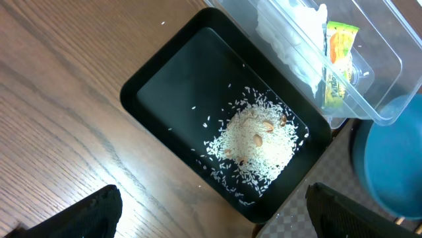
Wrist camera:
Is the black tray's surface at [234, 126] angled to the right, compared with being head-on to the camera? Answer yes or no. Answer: Yes.
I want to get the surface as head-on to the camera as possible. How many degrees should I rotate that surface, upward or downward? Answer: Turn it downward by 1 deg.
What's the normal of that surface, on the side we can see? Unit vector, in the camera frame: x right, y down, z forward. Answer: (0.19, -0.04, -0.98)
